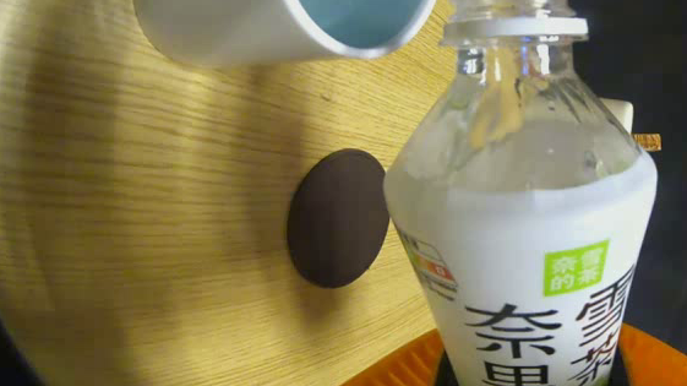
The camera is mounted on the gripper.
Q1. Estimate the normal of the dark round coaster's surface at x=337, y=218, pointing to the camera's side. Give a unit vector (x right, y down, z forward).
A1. (0.70, 0.17, -0.70)

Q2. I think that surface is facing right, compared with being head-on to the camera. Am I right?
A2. Yep.

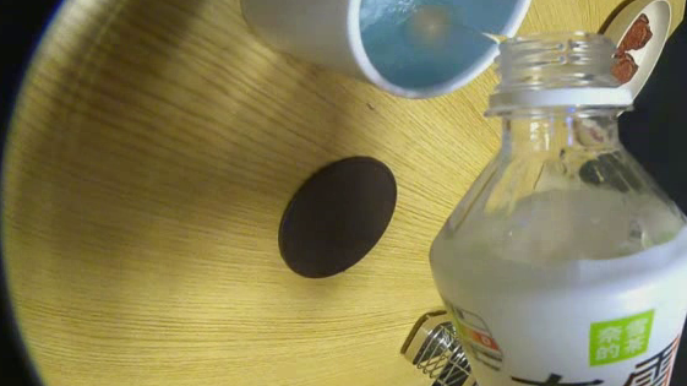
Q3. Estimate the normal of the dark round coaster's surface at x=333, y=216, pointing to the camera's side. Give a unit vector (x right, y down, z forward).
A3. (0.54, 0.45, -0.71)

